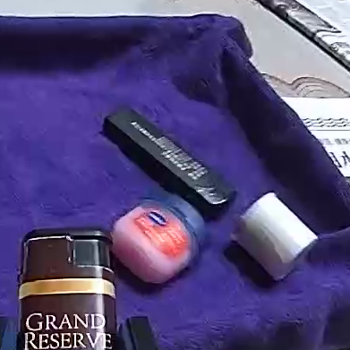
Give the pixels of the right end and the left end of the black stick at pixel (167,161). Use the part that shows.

(225,209) and (108,114)

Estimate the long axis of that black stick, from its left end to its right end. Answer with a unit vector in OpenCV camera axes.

x=0.73, y=0.60, z=-0.32

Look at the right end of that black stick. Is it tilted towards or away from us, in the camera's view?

Towards us

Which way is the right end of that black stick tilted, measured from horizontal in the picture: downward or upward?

Downward

